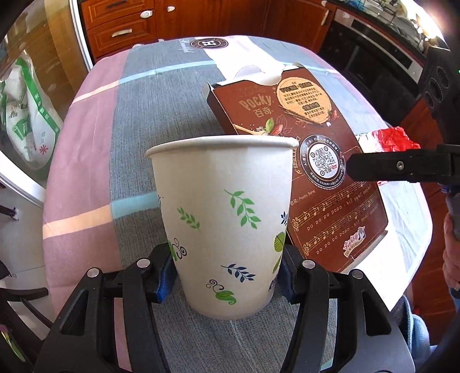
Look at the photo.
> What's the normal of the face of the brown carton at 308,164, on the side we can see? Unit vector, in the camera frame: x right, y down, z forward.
[0.06, -0.17, -0.98]
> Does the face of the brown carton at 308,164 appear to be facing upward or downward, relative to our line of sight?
up
